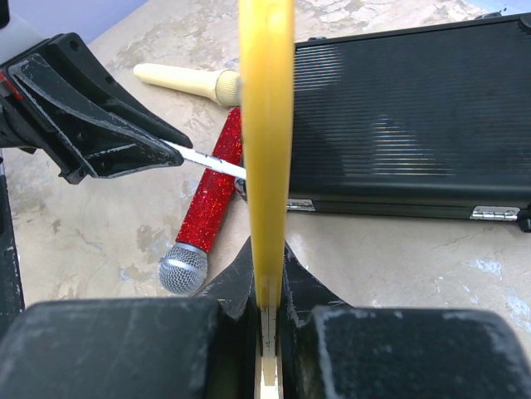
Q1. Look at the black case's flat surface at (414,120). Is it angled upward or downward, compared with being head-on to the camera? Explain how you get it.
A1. Normal (right, down, forward): (-0.31, -0.45, -0.84)
Result: up

